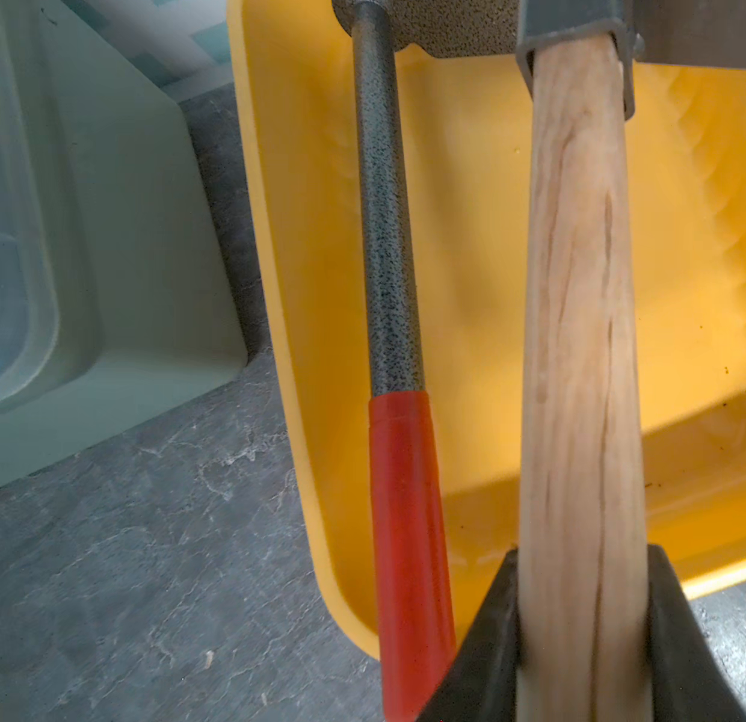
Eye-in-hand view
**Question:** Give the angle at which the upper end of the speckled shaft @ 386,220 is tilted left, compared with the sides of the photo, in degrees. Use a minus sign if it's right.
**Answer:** 5

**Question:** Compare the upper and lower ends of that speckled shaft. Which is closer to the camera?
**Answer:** the lower end

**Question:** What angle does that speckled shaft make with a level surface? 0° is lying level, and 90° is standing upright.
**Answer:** 5 deg

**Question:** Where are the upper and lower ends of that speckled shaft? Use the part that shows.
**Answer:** 369,1 and 400,393

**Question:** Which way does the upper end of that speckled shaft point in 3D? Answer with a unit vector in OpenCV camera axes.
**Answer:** (-0.07, -0.96, 0.27)

